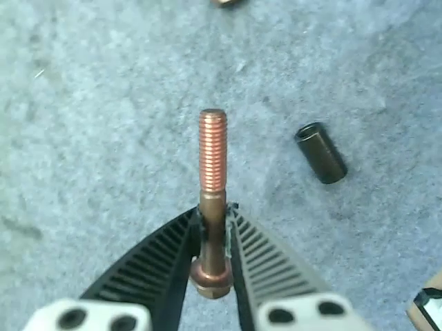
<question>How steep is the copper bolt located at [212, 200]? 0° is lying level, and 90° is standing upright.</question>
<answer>8°.</answer>
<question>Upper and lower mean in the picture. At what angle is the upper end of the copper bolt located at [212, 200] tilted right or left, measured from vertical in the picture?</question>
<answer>0°.</answer>
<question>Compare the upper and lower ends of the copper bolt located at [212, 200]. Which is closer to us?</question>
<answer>The upper end.</answer>
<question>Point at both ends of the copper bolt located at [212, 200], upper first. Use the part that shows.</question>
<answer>[213, 109] and [212, 298]</answer>
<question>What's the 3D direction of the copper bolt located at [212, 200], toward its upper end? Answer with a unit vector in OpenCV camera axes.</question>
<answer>(0.02, -0.95, -0.31)</answer>
